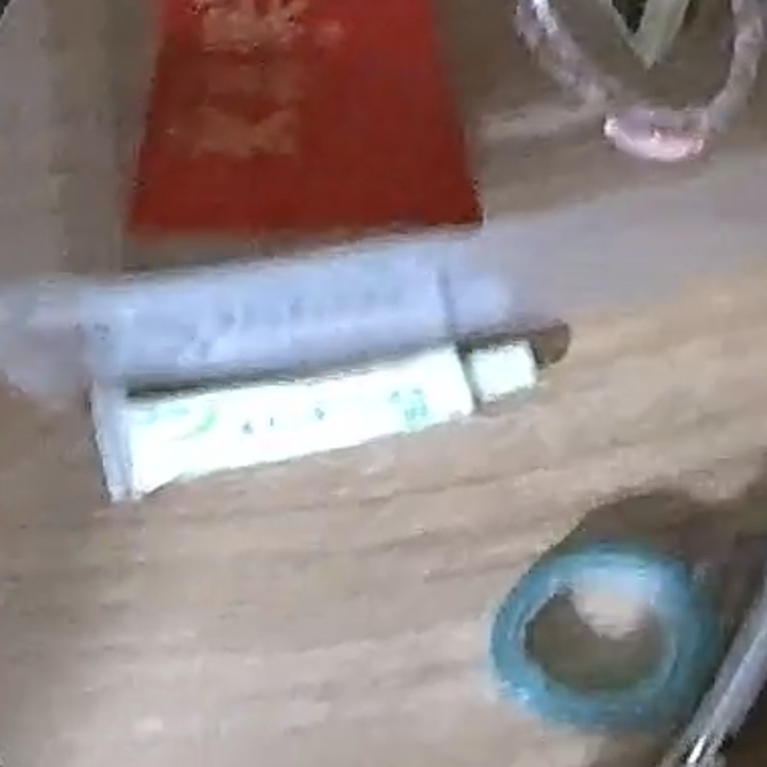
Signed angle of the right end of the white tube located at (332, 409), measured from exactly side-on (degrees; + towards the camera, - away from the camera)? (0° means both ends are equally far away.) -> 4
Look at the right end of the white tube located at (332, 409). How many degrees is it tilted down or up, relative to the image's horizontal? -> 12° up
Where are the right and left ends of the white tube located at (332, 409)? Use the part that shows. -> (565, 351) and (95, 448)
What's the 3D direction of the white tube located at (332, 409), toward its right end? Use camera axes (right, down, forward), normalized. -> x=0.97, y=-0.26, z=-0.03
